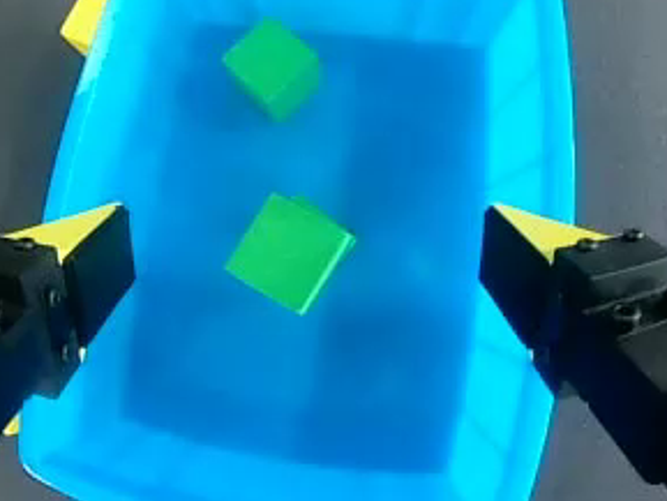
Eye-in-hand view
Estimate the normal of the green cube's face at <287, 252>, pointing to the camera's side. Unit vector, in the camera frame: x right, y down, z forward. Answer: (-0.02, -0.03, -1.00)
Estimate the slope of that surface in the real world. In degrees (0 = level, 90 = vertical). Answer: 2°
